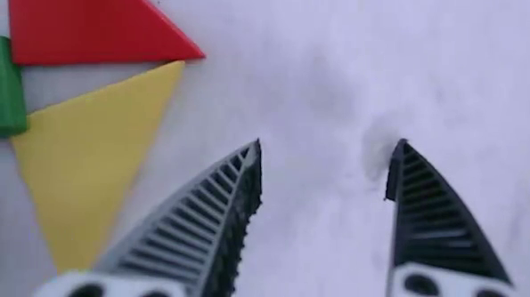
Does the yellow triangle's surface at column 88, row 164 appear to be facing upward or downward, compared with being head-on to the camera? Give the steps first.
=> Normal (right, down, forward): (-0.10, 0.20, -0.98)
Result: down
